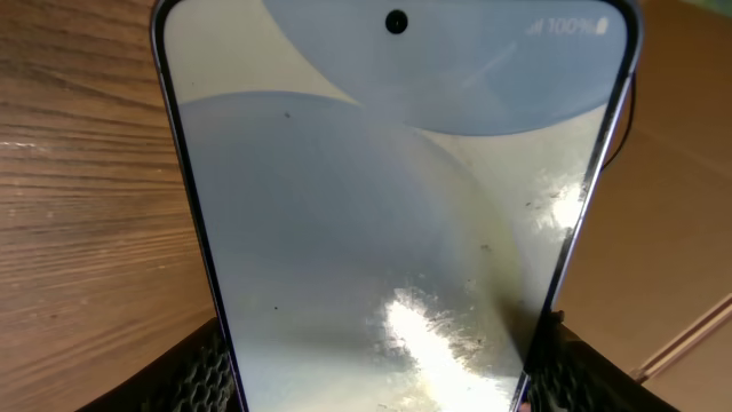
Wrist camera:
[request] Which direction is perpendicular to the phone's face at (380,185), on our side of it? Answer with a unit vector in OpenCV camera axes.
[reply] (-0.03, 0.45, -0.89)
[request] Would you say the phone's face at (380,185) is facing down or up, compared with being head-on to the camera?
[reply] Down.
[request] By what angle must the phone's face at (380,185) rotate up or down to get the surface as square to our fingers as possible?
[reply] Turn it 1 deg up.
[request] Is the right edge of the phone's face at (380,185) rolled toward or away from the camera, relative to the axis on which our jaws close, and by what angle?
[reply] 1 deg toward the camera.
